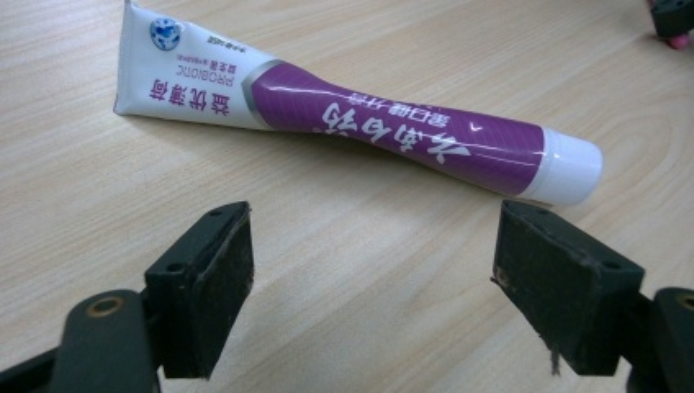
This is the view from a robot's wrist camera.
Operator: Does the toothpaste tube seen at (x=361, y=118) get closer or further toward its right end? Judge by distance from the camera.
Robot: Closer.
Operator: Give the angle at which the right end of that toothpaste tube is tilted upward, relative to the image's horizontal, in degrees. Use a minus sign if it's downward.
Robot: -15
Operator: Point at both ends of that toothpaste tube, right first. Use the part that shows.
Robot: (x=597, y=181) and (x=119, y=55)
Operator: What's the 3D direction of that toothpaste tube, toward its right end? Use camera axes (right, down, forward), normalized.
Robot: x=0.96, y=0.27, z=-0.08
